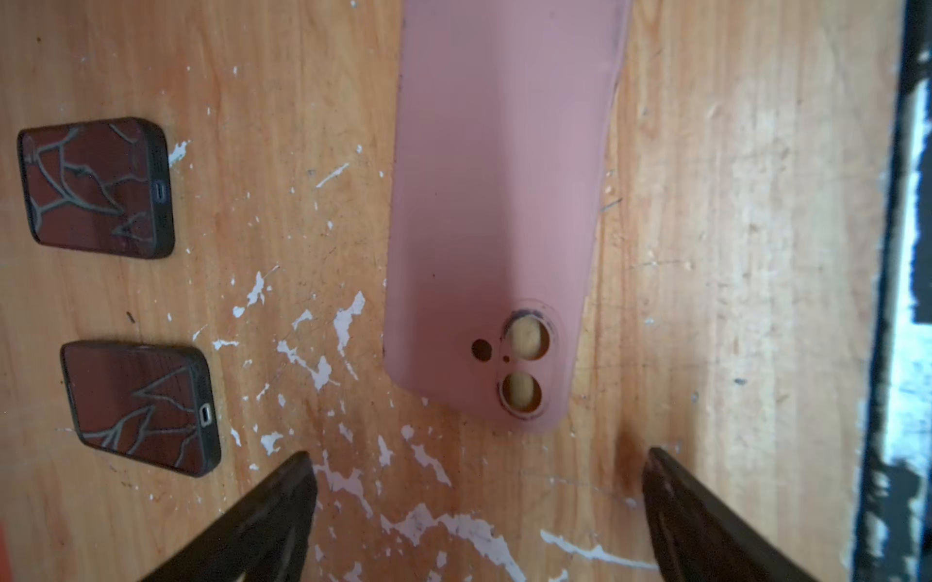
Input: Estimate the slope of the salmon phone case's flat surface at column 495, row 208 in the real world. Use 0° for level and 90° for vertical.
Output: 1°
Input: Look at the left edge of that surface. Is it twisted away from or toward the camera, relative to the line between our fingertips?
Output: away
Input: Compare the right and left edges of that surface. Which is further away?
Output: left
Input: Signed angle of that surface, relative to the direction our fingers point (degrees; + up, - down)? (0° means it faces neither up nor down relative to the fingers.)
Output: 19
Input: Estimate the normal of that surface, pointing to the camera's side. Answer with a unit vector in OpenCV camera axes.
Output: x=-0.38, y=0.15, z=-0.91
